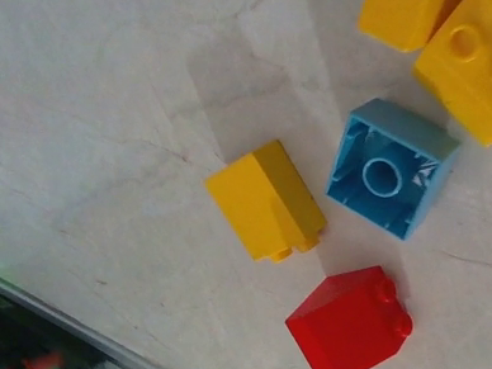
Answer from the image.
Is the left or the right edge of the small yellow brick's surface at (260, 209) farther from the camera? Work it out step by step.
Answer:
Normal (right, down, forward): x=-0.61, y=0.39, z=-0.69
Result: the left edge
